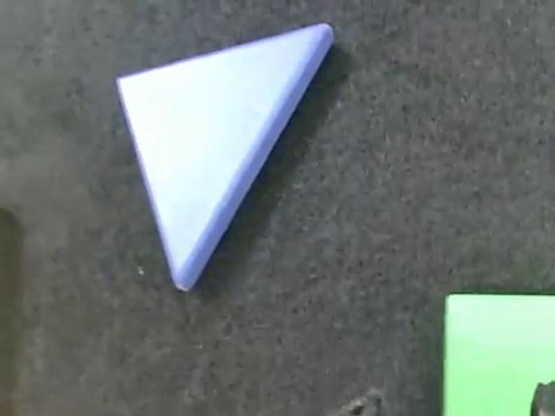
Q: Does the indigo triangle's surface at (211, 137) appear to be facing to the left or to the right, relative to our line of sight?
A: Left.
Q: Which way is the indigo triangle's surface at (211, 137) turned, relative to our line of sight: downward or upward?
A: Up.
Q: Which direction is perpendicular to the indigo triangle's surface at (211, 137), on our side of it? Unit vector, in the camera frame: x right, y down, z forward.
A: x=-0.19, y=-0.19, z=-0.96
